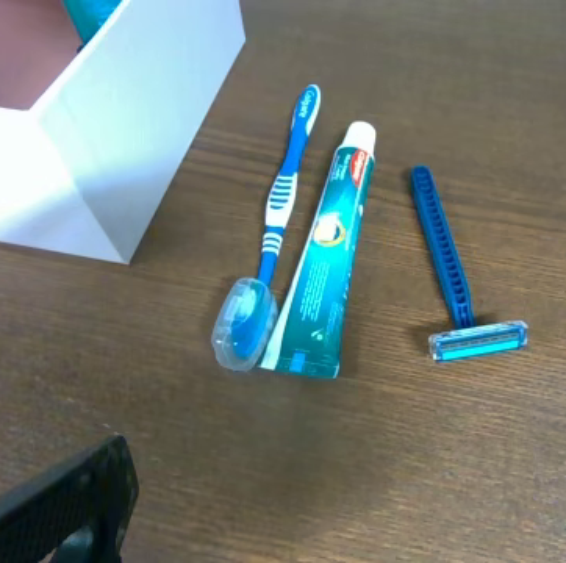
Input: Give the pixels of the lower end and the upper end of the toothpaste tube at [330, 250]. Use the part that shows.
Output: [295, 376] and [364, 122]
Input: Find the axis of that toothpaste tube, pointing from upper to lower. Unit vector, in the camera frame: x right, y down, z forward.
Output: (-0.27, 0.88, -0.40)
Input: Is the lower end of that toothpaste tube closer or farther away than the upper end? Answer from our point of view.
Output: Closer.
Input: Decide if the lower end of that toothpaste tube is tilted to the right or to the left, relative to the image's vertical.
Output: Left.
